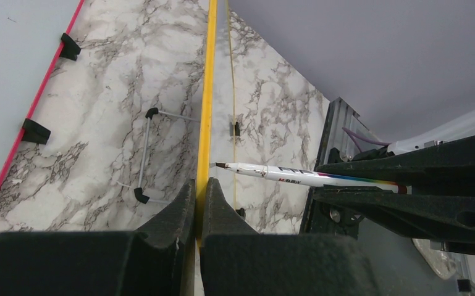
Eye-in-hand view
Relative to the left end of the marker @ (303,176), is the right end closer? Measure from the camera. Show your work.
Ends: right (410,188); left (215,166)
Axis, left to right (right, down, forward): x=0.99, y=0.11, z=0.08
Result: nope
